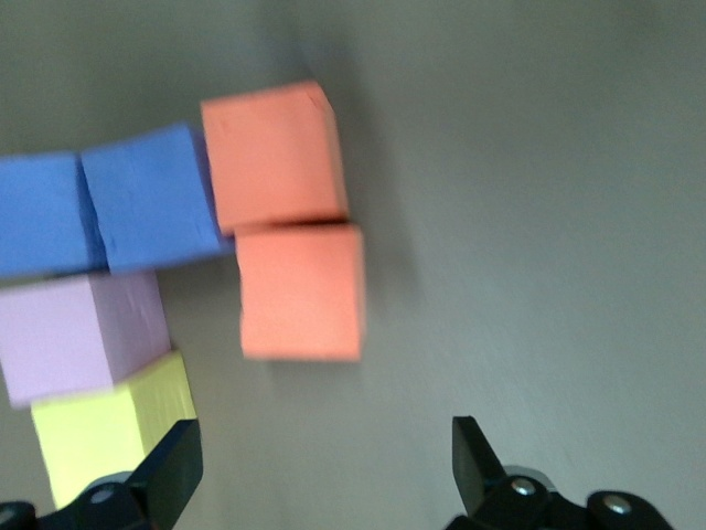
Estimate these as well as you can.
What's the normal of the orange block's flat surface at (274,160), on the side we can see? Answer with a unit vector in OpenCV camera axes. x=-0.10, y=0.09, z=-0.99
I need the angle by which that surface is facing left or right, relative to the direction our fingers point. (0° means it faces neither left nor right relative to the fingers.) 6° left
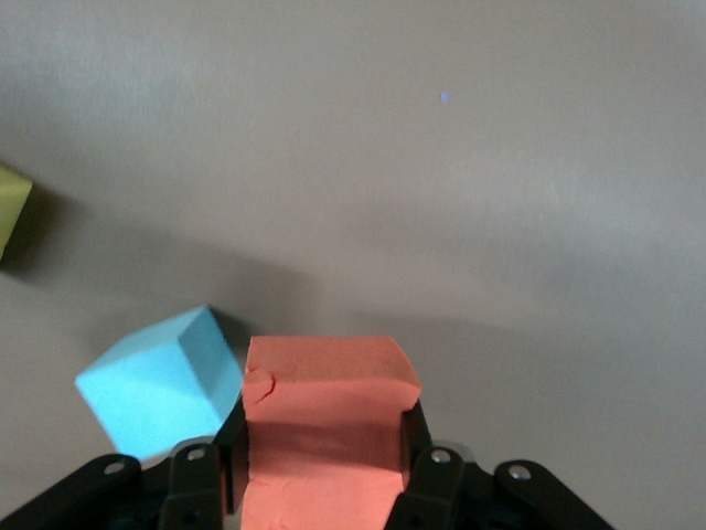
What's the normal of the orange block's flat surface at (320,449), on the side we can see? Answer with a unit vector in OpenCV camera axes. x=0.14, y=0.11, z=-0.98
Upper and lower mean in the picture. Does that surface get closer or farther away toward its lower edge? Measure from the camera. farther away
